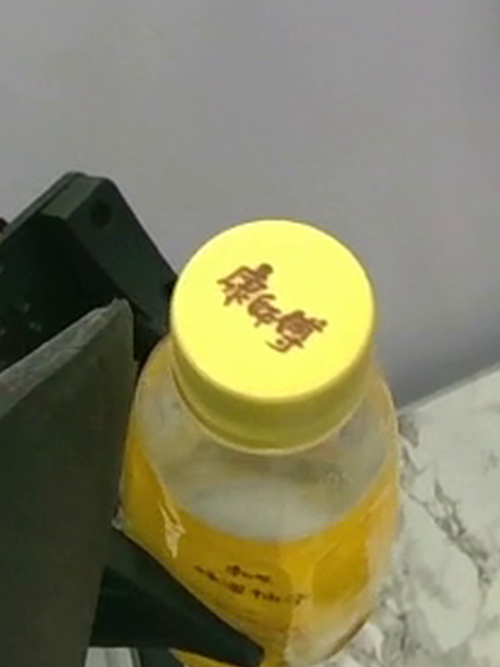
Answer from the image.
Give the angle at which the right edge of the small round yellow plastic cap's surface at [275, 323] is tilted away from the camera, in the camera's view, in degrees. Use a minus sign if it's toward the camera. -7
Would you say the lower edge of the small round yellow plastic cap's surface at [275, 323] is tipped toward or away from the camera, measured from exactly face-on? Toward the camera.
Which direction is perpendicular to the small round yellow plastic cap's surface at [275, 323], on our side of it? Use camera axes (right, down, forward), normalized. (-0.14, -0.43, -0.89)
